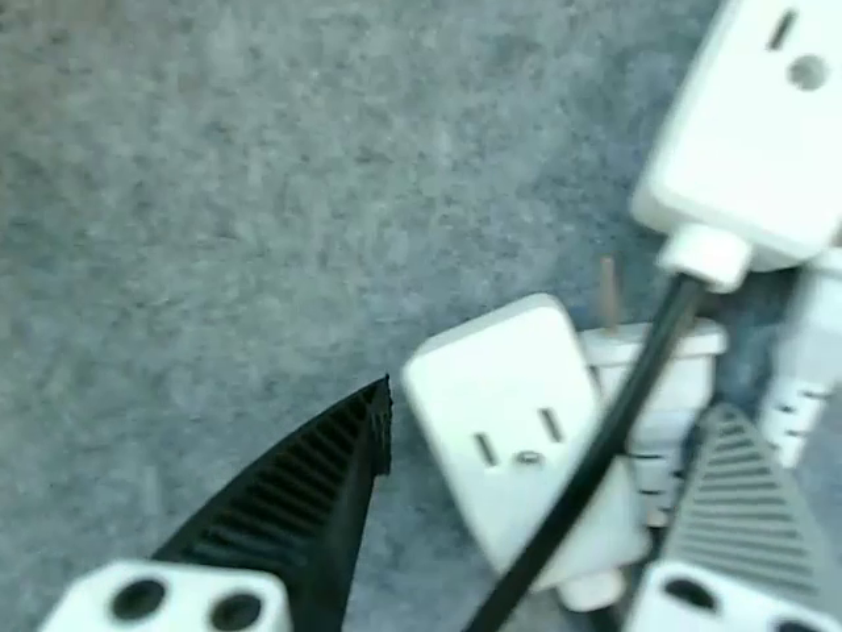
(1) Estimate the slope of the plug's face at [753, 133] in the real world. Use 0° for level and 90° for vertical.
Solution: 2°
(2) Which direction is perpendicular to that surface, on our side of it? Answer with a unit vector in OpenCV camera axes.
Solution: (-0.24, 0.10, -0.97)
